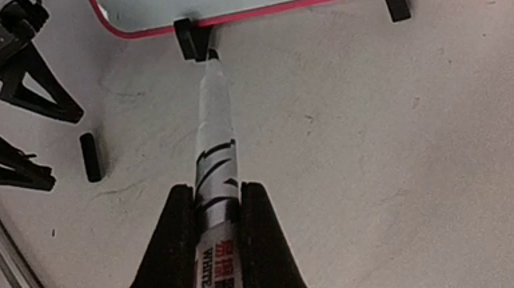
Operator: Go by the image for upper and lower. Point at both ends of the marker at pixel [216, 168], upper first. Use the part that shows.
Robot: [215, 49] and [217, 287]
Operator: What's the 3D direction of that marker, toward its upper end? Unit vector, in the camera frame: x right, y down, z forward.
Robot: [-0.08, -0.66, 0.75]
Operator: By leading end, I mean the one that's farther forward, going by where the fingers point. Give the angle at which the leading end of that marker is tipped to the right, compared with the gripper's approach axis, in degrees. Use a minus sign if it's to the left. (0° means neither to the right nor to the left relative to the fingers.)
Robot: -1
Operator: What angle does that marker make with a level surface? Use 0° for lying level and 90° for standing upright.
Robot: 30°.
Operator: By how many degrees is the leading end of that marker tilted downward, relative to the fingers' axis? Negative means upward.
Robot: 7
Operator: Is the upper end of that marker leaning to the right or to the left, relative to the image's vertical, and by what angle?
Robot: Left by 1°.
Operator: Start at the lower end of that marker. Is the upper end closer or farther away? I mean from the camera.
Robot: Farther away.
